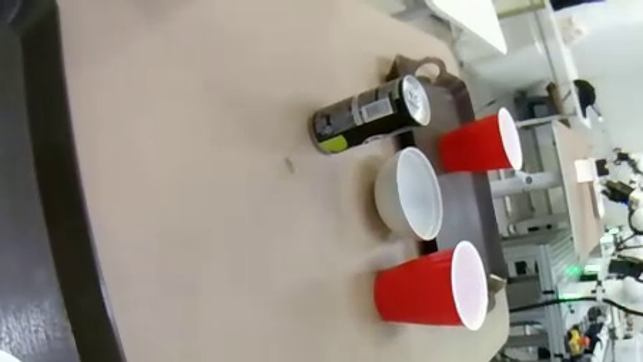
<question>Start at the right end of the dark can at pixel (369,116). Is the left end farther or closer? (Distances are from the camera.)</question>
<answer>farther</answer>
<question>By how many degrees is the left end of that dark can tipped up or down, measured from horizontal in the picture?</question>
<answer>20° down</answer>
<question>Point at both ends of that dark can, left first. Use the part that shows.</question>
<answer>(312,139) and (427,96)</answer>
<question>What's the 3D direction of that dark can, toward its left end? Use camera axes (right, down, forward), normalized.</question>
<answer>(-0.81, 0.29, 0.51)</answer>
